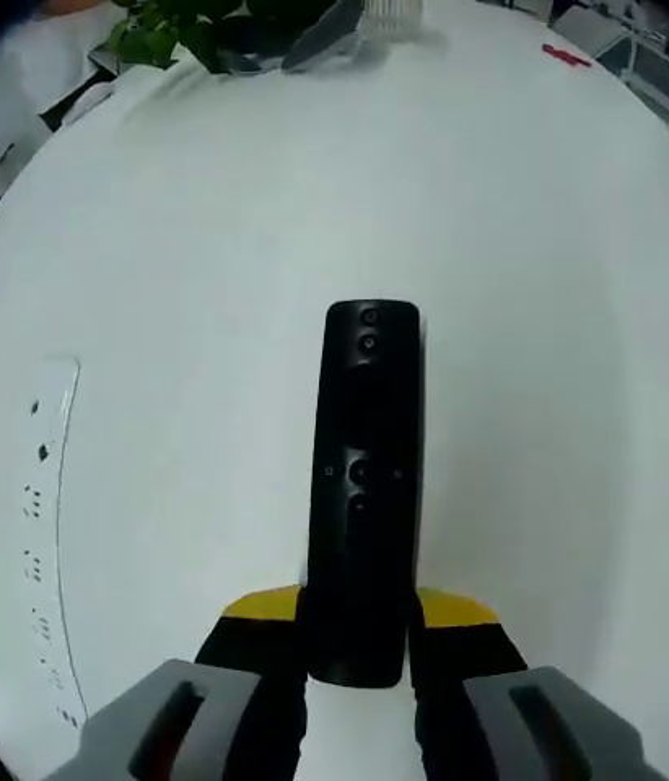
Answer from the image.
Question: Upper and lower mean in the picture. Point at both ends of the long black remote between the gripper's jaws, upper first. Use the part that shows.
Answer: (372, 299) and (354, 686)

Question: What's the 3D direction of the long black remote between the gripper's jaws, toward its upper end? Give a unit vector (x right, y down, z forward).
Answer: (0.07, -0.95, 0.30)

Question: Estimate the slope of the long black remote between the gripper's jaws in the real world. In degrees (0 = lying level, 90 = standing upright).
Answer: 2°

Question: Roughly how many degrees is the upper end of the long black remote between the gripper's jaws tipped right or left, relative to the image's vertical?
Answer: Right by 3°

